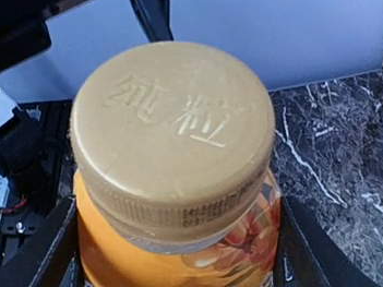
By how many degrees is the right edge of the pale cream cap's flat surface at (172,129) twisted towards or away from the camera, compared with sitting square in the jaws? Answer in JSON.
{"direction": "none", "degrees": 0}
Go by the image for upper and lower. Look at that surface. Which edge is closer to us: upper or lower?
the lower edge
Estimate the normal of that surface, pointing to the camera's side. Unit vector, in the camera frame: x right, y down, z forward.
x=0.02, y=-0.55, z=-0.83
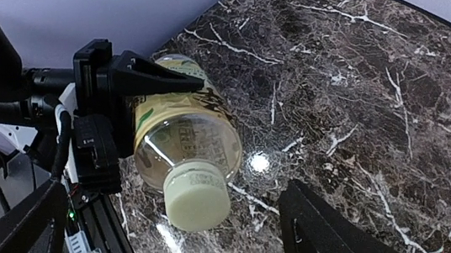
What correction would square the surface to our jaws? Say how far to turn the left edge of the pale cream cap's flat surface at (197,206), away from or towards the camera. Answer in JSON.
{"turn": "away", "degrees": 4}
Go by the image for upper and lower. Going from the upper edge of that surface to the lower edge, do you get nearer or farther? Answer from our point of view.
farther
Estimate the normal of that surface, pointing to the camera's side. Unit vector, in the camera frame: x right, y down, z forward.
x=0.24, y=0.29, z=-0.93
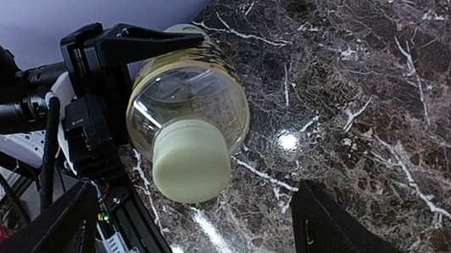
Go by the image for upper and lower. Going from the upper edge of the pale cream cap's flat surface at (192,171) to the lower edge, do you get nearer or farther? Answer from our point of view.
farther
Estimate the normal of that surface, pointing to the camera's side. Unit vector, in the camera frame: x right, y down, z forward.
x=0.12, y=0.42, z=-0.90
